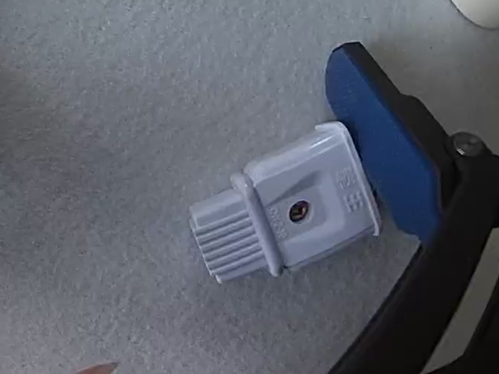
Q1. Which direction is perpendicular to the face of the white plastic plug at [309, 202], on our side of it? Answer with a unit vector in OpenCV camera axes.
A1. [0.12, 0.12, -0.99]

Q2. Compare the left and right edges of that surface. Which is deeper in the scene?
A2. right

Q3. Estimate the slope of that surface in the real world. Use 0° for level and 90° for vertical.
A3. 7°

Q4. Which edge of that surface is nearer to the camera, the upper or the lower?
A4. upper

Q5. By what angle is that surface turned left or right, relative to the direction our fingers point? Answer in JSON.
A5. {"direction": "left", "degrees": 11}

